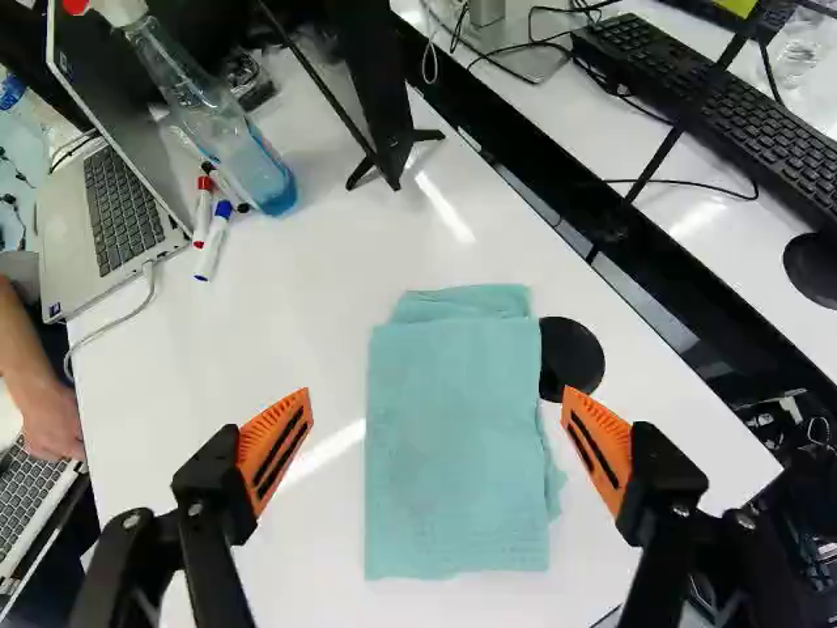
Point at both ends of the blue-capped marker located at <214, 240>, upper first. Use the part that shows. <227, 200> and <201, 281>
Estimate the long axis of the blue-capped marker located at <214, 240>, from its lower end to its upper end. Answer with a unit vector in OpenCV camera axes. (0.08, -0.94, 0.34)
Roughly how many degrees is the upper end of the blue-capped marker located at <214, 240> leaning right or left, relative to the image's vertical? Right by 18°
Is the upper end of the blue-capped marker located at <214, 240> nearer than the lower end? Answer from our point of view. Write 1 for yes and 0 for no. 0
